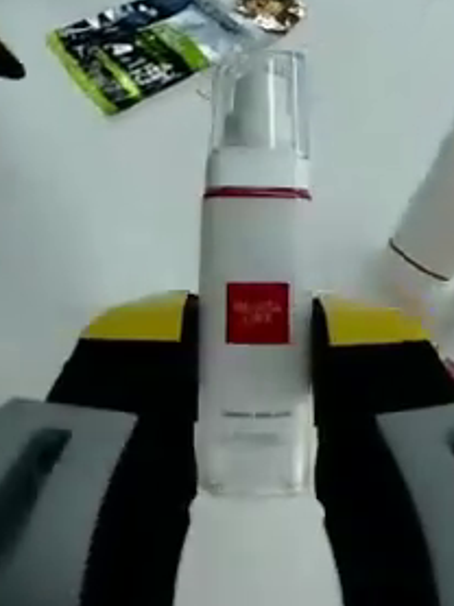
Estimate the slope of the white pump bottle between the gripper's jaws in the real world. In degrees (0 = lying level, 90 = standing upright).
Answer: 26°.
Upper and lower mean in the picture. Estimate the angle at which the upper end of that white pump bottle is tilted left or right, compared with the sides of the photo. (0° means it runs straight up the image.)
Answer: 0°.
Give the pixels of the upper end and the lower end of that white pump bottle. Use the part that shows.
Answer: (257, 44) and (253, 497)
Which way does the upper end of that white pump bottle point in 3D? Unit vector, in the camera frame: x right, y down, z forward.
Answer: [0.02, -1.00, -0.06]
